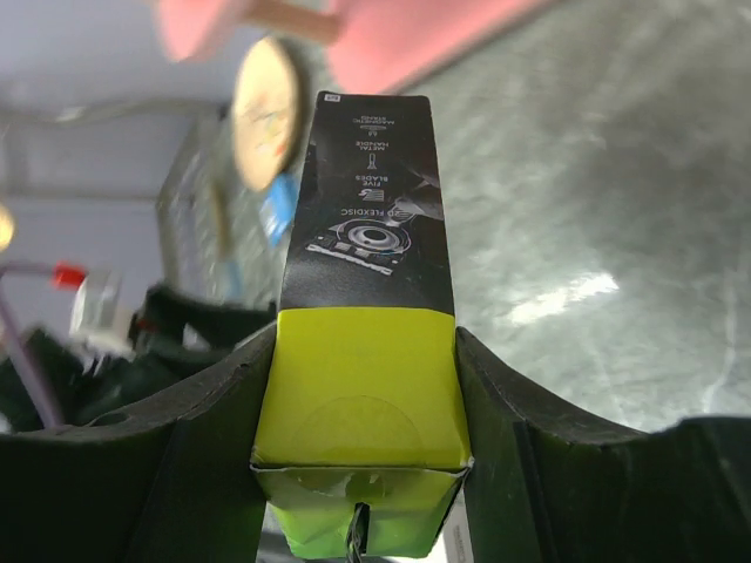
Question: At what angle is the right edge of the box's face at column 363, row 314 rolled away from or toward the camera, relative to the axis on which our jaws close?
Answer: 2° away

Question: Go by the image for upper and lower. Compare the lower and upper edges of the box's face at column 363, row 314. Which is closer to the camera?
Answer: lower

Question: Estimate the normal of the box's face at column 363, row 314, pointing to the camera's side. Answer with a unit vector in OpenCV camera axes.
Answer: (0.01, -0.63, -0.77)

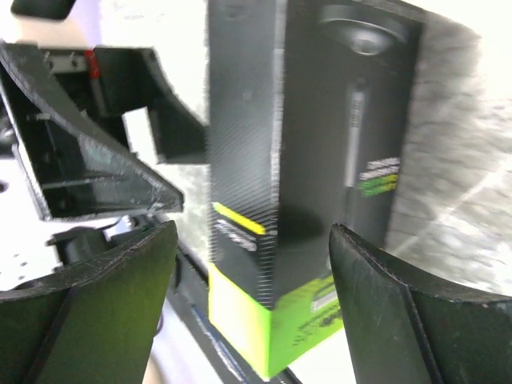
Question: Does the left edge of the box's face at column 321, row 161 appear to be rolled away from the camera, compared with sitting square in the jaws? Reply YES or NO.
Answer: NO

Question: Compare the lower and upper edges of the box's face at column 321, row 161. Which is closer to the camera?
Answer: upper

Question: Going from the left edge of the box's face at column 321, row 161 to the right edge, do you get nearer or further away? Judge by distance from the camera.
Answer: further away

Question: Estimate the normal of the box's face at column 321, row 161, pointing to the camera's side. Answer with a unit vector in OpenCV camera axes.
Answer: (0.61, 0.26, -0.75)

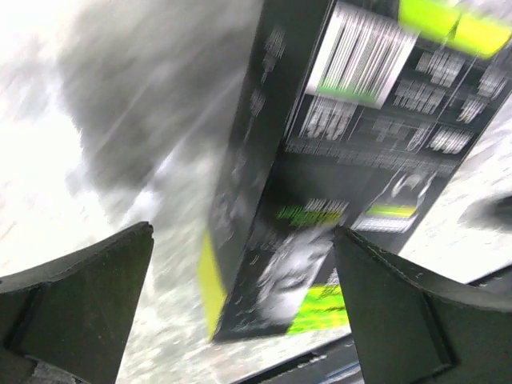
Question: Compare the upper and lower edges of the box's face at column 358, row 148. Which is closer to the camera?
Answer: upper

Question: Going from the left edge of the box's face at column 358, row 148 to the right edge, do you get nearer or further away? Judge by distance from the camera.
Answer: further away

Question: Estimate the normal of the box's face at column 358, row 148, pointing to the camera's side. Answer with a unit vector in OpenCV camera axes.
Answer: (0.30, 0.58, -0.76)

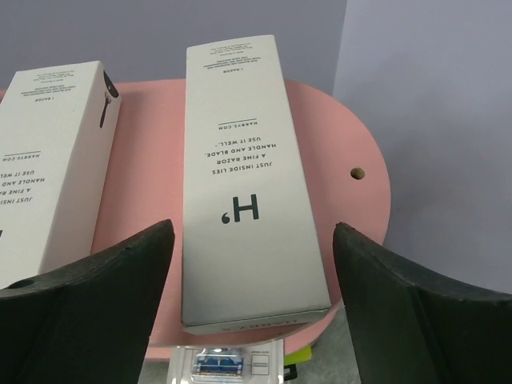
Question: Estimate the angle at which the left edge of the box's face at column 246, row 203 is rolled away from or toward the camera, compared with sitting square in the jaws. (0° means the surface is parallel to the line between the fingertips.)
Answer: 4° away

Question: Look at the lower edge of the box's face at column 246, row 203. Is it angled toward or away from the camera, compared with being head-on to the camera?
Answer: toward

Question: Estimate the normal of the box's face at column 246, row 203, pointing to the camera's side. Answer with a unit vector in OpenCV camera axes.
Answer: (-0.10, -0.49, -0.86)

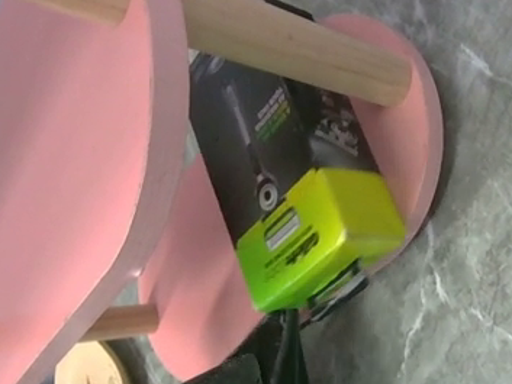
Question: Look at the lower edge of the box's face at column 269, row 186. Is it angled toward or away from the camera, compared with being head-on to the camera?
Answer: toward

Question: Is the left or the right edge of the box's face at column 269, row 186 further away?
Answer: left

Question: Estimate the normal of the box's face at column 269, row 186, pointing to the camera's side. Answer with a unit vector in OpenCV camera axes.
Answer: (-0.81, -0.09, -0.57)

